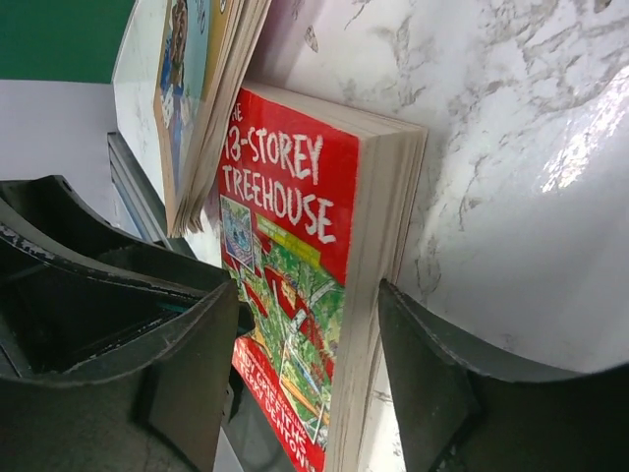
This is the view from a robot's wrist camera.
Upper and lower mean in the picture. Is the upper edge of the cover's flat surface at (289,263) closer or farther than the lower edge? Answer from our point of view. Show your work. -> Normal (right, down, forward): [-0.84, 0.20, -0.50]
Result: Closer.
